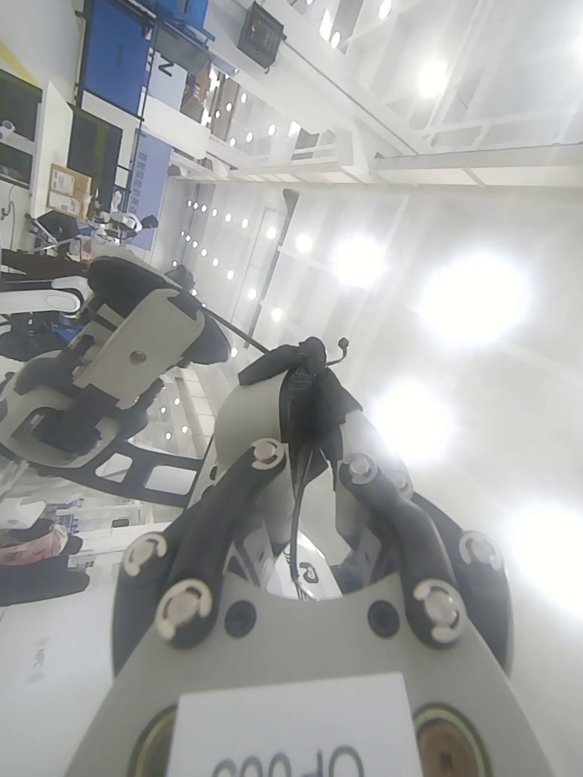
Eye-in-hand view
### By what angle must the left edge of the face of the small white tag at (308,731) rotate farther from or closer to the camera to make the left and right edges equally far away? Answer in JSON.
{"turn": "farther", "degrees": 3}

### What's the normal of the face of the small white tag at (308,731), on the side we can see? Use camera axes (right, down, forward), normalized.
(0.00, -0.64, -0.77)

